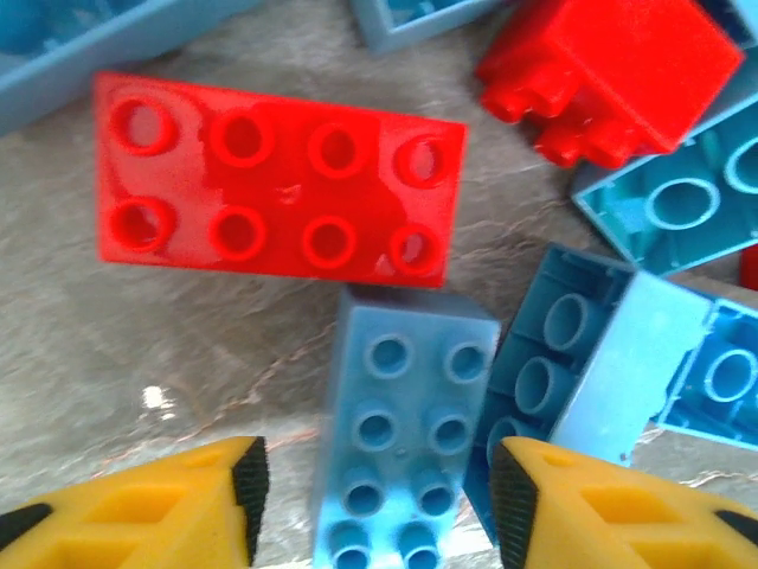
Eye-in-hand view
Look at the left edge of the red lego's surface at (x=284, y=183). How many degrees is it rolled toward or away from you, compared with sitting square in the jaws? 12° toward
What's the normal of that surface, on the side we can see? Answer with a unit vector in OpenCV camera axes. [0.20, 0.24, -0.95]
